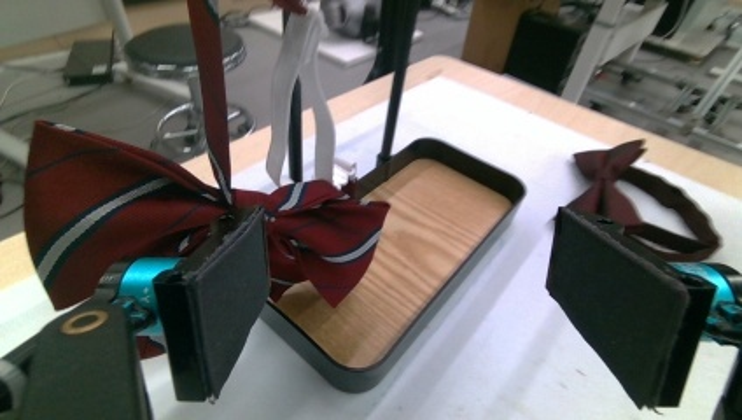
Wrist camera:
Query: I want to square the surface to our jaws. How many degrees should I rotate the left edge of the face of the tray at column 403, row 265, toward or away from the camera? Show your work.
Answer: Normal (right, down, forward): x=0.10, y=-0.70, z=-0.70
Line between the fingertips: x=1.00, y=0.00, z=0.00
Result: turn it 6 deg away from the camera
